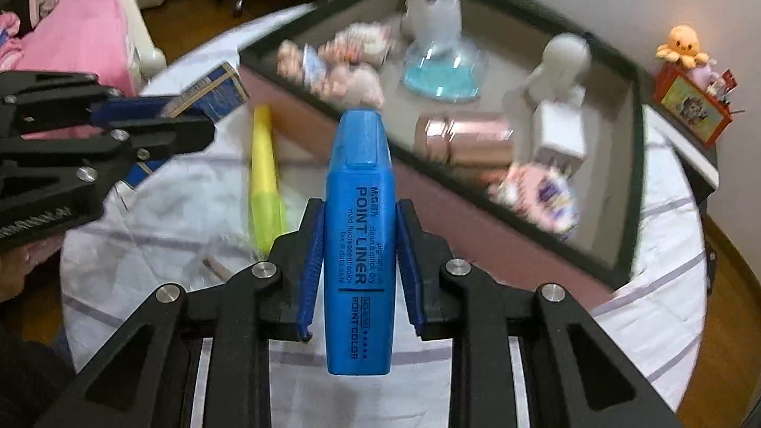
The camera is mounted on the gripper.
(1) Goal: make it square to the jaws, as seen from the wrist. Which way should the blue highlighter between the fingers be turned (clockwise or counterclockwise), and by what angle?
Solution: Turn it 1° counterclockwise.
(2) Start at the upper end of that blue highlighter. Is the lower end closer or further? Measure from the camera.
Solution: Closer.
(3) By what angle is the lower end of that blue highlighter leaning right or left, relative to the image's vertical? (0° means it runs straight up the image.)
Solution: 1° left.
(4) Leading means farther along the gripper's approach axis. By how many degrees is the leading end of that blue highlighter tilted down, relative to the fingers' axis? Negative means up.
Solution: -48
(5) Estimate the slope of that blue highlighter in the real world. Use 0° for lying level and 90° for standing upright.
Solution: 14°.
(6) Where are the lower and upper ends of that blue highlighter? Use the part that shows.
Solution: (x=358, y=376) and (x=363, y=108)
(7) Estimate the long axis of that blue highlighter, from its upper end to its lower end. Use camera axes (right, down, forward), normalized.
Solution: (0.00, 0.98, -0.22)
